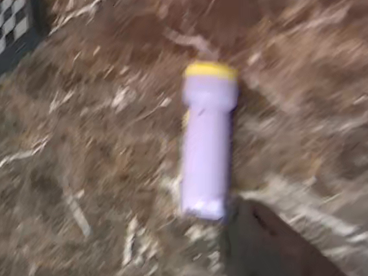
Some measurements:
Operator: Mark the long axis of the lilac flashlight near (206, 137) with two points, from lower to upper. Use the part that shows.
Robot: (202, 217) and (210, 62)
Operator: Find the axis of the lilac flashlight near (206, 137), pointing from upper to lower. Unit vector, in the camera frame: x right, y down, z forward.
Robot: x=-0.14, y=0.98, z=-0.15
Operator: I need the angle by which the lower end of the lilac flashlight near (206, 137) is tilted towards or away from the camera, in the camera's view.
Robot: towards by 10 degrees
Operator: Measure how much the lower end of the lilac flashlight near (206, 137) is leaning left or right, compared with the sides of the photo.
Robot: left by 3 degrees
